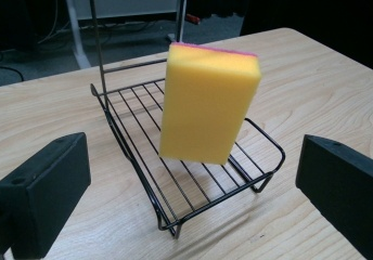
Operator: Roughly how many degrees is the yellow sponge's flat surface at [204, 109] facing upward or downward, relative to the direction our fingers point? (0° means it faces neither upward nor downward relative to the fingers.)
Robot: Down by 27°
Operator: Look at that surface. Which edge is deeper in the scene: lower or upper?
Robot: Lower
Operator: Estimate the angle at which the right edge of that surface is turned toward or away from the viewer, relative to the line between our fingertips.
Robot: Toward by 5°
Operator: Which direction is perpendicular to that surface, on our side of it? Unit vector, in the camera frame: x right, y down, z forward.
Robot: (-0.03, 0.70, -0.71)
